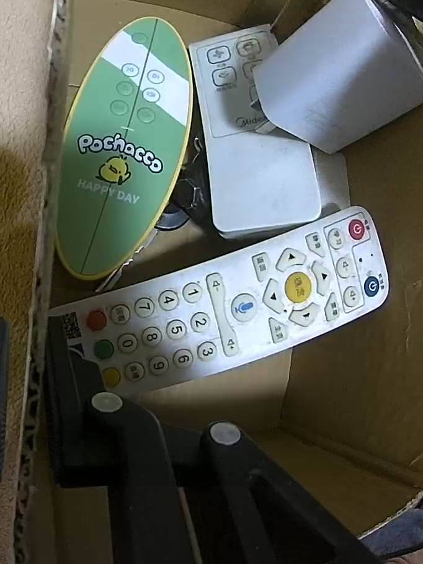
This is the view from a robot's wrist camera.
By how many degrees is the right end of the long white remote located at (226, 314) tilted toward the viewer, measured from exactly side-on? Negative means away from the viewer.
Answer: -10
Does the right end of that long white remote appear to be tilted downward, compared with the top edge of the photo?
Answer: no
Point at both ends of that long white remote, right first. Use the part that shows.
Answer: (382, 250) and (60, 359)
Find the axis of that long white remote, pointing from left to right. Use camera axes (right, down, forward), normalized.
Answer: x=0.95, y=-0.29, z=0.13
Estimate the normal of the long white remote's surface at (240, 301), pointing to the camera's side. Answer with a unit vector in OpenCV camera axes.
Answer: x=0.14, y=0.01, z=-0.99
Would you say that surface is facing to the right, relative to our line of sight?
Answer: yes
